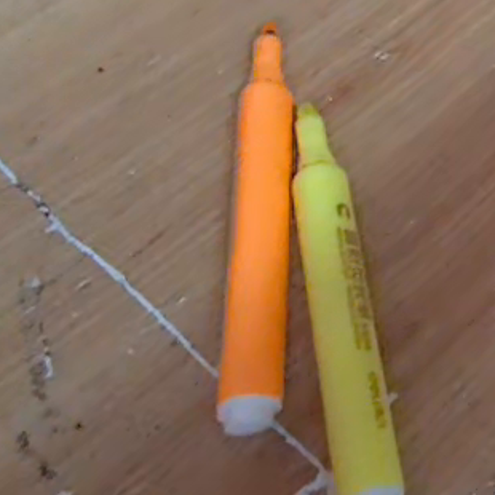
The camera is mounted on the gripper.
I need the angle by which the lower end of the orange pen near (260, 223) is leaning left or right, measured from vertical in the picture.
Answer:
Left by 3 deg.
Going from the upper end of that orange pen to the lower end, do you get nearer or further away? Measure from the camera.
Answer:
Nearer.
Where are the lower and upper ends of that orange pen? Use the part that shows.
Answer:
(250, 433) and (270, 26)
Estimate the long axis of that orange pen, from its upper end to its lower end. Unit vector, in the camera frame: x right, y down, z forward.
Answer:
(0.00, 0.89, -0.45)
